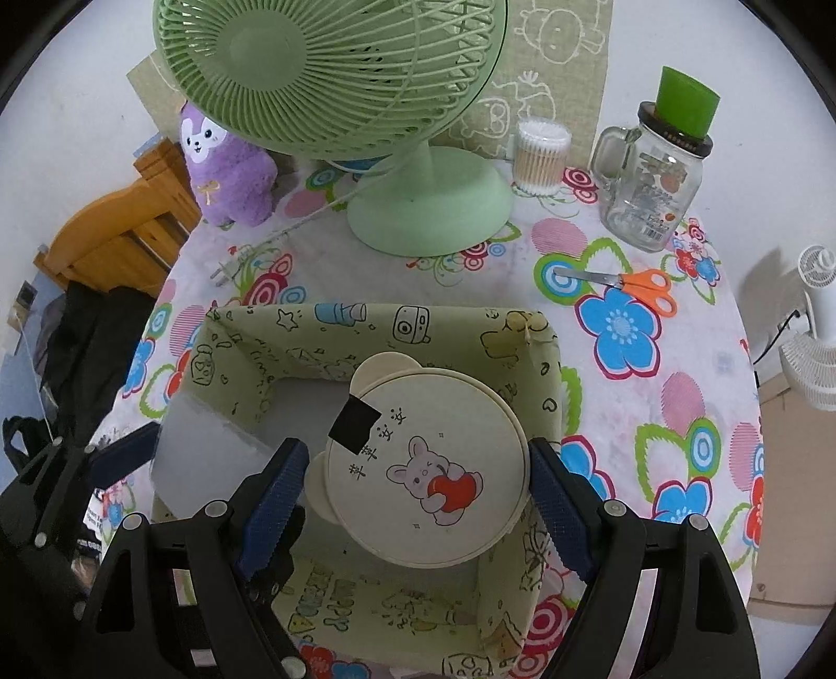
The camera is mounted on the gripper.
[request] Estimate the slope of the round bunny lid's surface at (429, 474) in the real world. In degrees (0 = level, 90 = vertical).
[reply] 11°
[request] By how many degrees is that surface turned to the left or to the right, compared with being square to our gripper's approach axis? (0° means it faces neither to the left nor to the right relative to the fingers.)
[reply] 5° left
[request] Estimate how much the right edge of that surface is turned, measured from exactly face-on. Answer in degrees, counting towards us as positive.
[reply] 1
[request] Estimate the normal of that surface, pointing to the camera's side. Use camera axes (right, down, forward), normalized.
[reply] x=-0.06, y=-0.28, z=-0.96
